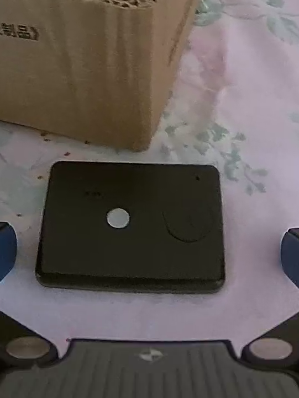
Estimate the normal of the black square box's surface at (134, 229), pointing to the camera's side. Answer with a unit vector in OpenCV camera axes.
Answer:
(0.02, -0.43, -0.90)
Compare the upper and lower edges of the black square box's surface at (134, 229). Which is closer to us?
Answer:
lower
